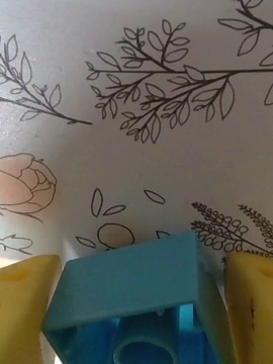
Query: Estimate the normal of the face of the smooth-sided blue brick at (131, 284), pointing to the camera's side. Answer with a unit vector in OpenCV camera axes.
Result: (-0.29, -0.80, -0.52)
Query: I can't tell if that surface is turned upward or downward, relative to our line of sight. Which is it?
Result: Up.
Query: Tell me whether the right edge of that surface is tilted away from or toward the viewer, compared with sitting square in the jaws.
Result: Toward.
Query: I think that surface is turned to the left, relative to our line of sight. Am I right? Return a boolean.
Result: True
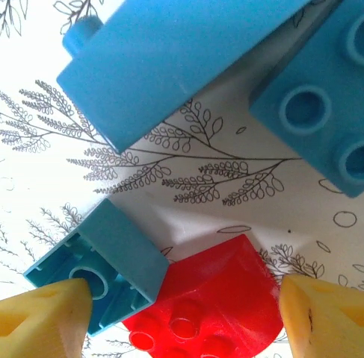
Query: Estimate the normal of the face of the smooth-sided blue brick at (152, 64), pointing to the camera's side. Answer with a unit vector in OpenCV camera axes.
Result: (-0.20, 0.40, -0.89)
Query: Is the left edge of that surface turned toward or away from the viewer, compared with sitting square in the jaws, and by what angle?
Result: 12° away.
